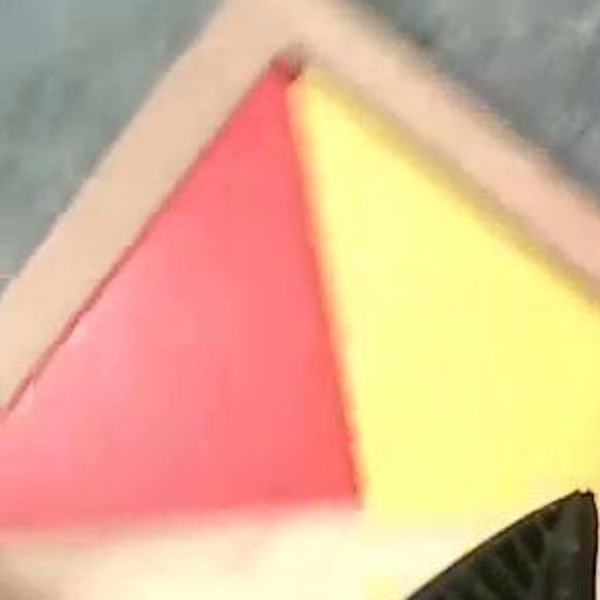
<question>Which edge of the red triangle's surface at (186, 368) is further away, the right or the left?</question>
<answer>the left edge</answer>
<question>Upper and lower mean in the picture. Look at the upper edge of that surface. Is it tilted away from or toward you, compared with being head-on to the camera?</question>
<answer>toward me</answer>
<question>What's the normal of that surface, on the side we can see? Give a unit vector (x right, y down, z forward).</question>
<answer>(-0.24, 0.19, -0.95)</answer>
